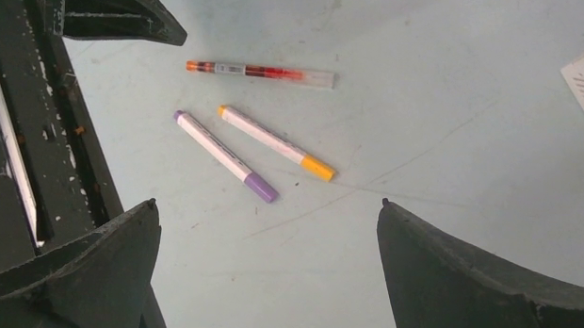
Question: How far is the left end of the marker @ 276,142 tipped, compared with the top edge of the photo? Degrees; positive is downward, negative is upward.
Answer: -31

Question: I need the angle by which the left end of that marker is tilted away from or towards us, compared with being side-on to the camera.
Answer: 9 degrees away from us.

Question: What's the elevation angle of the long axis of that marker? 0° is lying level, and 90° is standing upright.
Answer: 0 degrees.

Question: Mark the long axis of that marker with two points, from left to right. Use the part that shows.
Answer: 219,108 and 333,177

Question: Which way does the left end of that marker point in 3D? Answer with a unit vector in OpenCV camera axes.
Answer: [-0.85, -0.52, 0.10]

